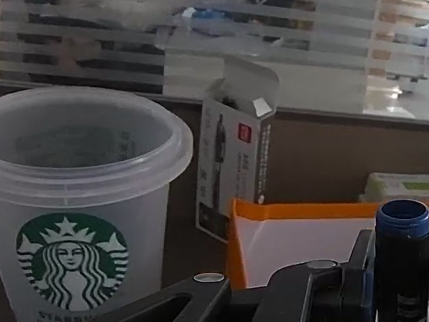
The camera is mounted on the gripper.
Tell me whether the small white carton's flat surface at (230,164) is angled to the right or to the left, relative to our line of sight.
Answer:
left
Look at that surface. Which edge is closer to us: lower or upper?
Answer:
upper
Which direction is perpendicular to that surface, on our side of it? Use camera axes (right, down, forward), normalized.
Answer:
x=-0.72, y=0.25, z=-0.65
